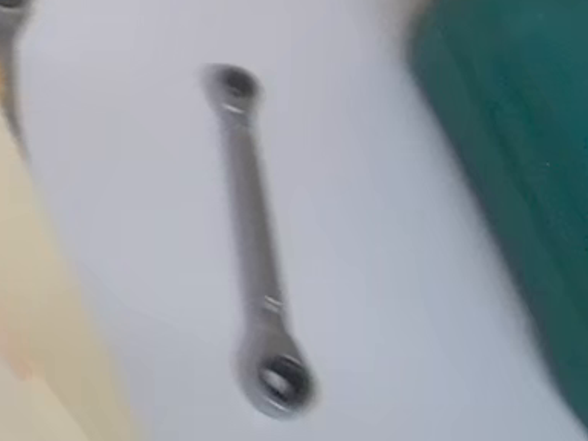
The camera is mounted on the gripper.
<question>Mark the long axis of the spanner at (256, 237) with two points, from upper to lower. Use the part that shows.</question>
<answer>(231, 63) and (281, 416)</answer>
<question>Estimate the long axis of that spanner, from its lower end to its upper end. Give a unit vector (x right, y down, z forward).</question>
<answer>x=-0.13, y=-0.84, z=0.53</answer>
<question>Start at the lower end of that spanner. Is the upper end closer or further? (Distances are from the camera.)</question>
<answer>Further.</answer>
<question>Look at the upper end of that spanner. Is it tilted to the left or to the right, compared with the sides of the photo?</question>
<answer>Left.</answer>
